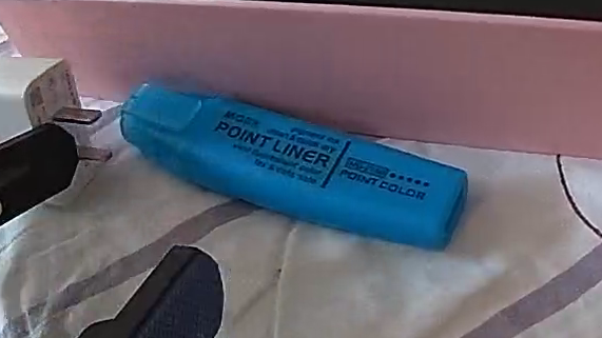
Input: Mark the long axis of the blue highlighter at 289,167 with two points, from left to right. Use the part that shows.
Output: 121,112 and 461,216
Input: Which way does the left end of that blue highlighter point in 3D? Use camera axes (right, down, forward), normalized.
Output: [-0.87, -0.25, 0.43]
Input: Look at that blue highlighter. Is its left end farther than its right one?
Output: yes
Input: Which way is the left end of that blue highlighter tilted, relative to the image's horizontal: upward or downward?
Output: upward
